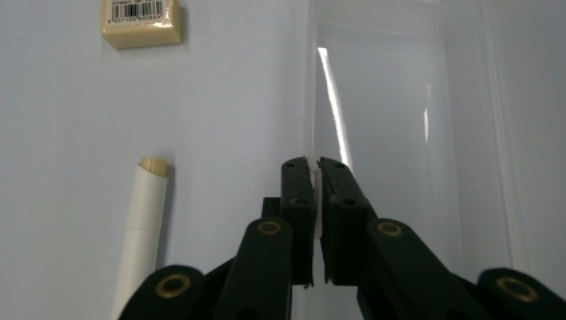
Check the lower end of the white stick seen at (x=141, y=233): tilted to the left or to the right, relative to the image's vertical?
left
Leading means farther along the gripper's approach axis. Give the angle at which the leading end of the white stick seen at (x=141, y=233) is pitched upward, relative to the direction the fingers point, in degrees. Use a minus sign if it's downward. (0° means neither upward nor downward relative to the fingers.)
62
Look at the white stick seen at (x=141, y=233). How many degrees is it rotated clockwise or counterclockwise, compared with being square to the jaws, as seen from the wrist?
8° CW
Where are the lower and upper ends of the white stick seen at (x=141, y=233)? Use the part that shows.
(x=123, y=319) and (x=156, y=158)
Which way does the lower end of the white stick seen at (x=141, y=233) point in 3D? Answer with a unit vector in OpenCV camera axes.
x=-0.13, y=0.98, z=-0.18
